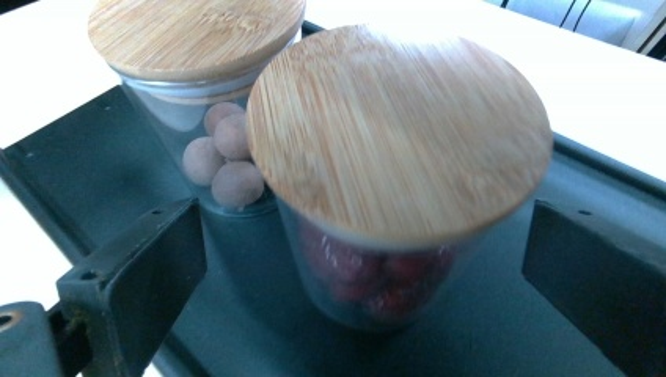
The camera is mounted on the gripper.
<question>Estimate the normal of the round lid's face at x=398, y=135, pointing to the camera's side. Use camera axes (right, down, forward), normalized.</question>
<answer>[-0.01, -0.55, -0.83]</answer>
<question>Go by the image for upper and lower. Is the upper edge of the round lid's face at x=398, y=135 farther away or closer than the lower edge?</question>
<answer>Farther away.</answer>
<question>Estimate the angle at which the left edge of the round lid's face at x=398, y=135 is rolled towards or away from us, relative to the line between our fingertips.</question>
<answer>Away by 1°.</answer>
